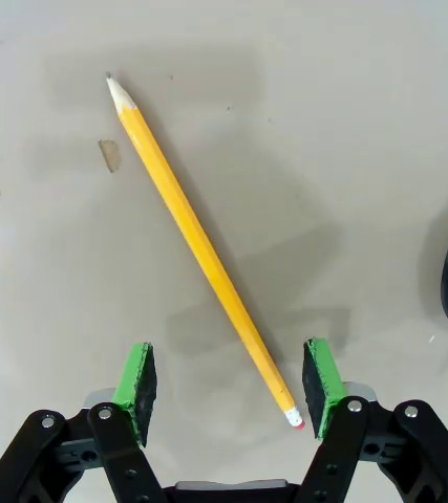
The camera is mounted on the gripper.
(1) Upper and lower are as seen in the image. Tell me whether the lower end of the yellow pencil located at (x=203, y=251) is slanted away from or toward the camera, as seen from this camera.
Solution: Away from the camera.
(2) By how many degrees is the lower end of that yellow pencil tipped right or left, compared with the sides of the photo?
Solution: 29 degrees right.
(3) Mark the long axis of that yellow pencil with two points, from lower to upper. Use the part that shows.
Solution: (x=300, y=428) and (x=107, y=73)
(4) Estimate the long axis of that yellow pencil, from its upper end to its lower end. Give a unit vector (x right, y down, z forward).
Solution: x=0.44, y=0.84, z=0.32
